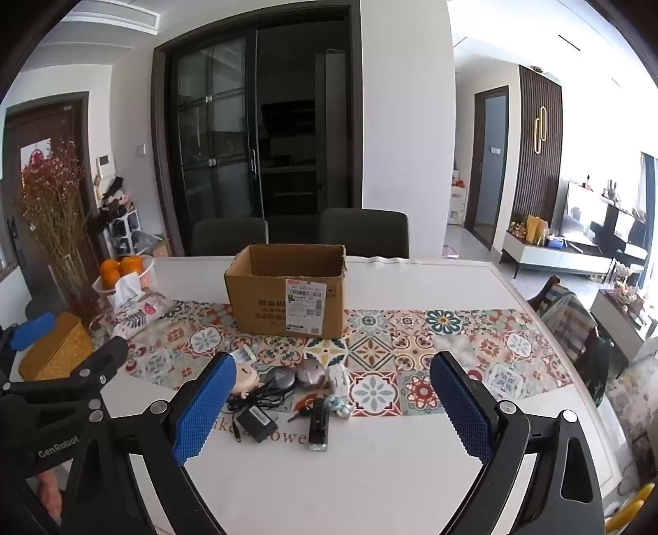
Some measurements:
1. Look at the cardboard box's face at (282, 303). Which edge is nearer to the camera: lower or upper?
the upper edge
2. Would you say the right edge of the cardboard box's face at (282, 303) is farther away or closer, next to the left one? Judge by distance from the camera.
closer
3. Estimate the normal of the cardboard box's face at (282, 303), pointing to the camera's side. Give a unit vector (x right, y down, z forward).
(-0.09, 0.49, -0.87)
